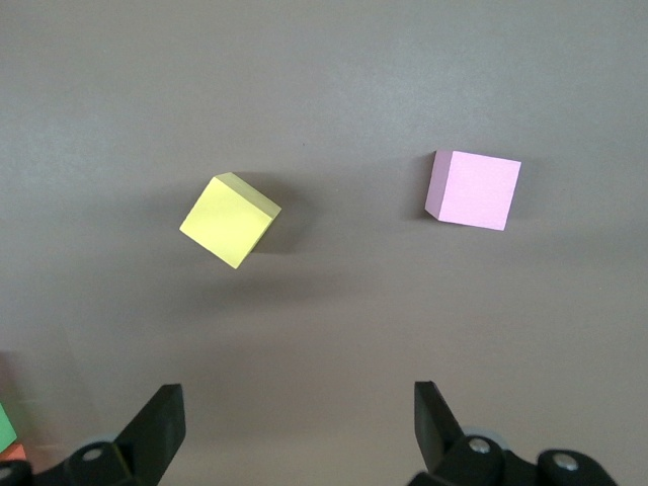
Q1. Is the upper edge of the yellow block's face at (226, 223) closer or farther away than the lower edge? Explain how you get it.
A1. Normal (right, down, forward): (-0.04, 0.22, -0.97)
Result: Closer

